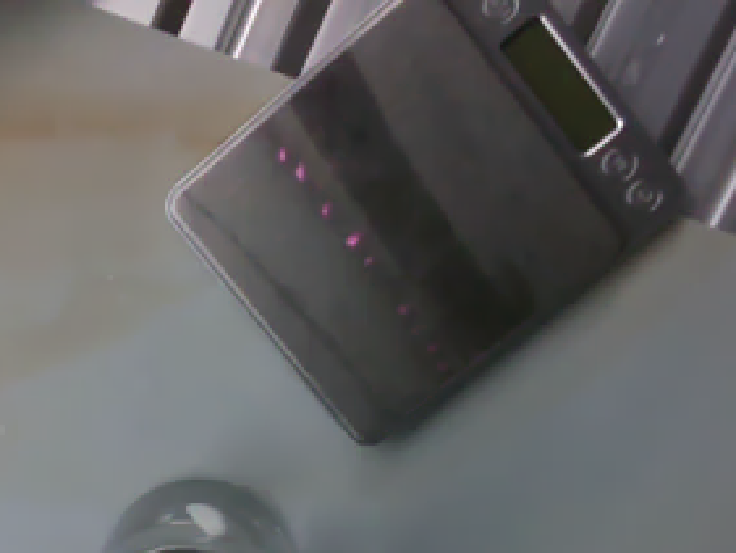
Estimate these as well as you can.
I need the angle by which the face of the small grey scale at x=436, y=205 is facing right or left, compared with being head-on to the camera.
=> right by 9°
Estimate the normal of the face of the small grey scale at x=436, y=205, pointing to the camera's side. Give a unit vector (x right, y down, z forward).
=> (0.10, 0.05, -0.99)
